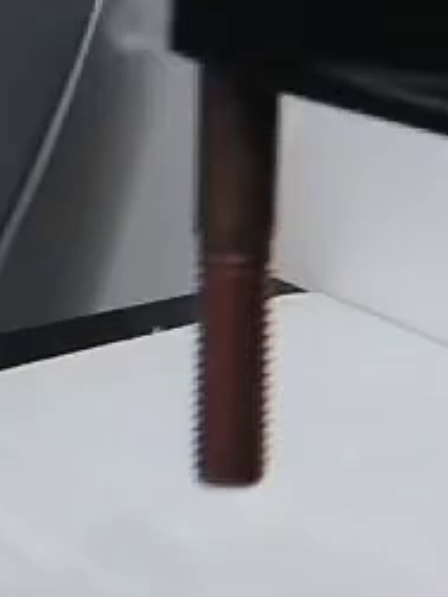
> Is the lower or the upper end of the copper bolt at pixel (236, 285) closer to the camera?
The upper end.
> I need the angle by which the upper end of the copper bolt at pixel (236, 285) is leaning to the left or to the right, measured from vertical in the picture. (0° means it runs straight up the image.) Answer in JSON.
{"direction": "right", "degrees": 2}
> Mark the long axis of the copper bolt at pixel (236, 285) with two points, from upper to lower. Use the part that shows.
(242, 69) and (230, 486)
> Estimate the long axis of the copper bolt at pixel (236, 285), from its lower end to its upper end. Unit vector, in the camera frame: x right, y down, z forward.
[0.03, -0.97, -0.22]
